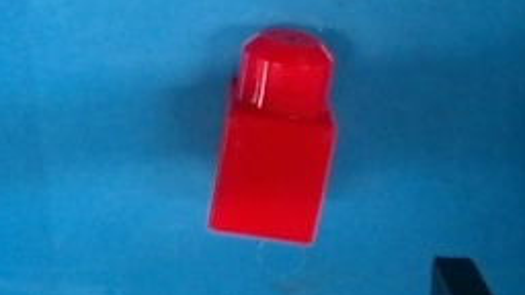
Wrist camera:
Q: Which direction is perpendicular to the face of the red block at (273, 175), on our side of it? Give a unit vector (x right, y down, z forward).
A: x=0.02, y=0.32, z=-0.95
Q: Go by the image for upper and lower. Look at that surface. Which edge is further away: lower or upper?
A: the lower edge
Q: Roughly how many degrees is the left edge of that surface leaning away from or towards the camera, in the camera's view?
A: towards the camera by 2 deg
